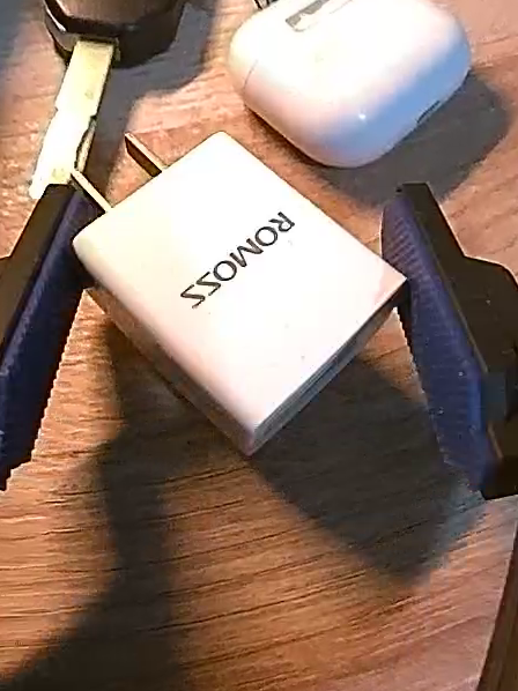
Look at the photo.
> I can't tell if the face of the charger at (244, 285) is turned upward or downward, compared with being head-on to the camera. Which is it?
up
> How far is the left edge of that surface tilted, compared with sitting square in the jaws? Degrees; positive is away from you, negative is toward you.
-1
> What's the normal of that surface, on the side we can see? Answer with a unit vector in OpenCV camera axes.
[0.04, -0.29, -0.95]
